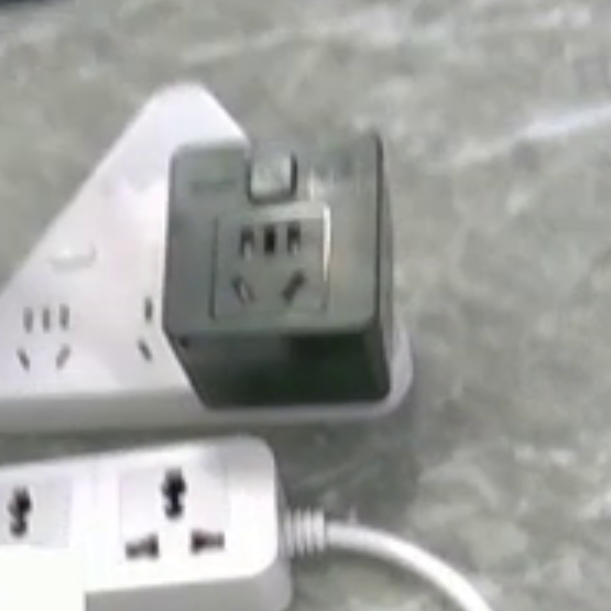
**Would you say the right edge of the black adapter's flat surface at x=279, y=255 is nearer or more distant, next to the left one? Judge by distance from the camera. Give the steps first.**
Normal (right, down, forward): (-0.11, -0.41, -0.90)
Result: Nearer.

